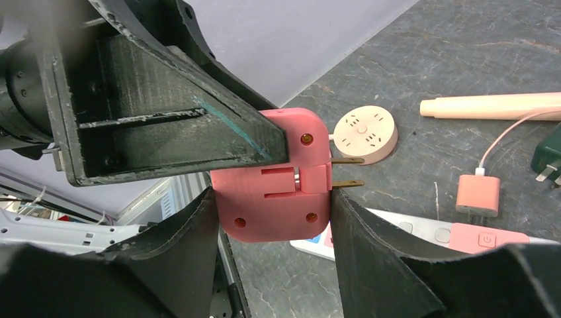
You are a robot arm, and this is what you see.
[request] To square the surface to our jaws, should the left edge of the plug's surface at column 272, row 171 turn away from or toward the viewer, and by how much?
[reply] 0 deg
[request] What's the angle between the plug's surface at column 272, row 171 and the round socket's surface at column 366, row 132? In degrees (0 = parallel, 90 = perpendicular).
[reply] 56 deg
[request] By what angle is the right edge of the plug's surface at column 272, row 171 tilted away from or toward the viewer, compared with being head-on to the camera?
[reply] 2 deg toward the viewer
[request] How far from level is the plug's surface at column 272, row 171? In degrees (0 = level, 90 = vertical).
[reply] 57 deg
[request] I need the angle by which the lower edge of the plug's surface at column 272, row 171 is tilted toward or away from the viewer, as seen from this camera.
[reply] 19 deg away from the viewer
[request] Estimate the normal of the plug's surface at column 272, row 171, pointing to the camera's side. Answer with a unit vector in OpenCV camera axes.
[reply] [0.00, 0.27, -0.96]
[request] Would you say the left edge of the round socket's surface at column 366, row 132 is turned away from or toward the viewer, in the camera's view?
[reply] Away from the viewer
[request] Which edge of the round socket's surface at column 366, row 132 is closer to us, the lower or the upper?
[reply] The lower edge
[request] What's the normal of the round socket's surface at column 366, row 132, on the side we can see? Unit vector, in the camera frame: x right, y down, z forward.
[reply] [-0.49, -0.50, -0.72]
